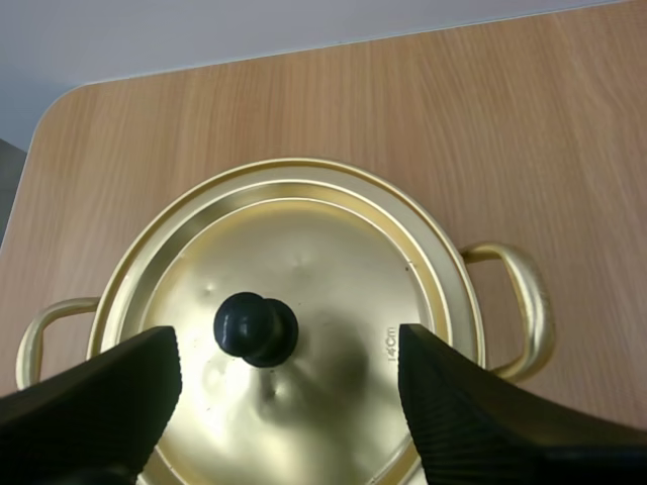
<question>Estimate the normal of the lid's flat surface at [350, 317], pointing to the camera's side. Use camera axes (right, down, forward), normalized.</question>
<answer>(-0.24, -0.31, -0.92)</answer>
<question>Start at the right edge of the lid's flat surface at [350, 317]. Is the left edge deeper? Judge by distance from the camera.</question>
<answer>Yes</answer>
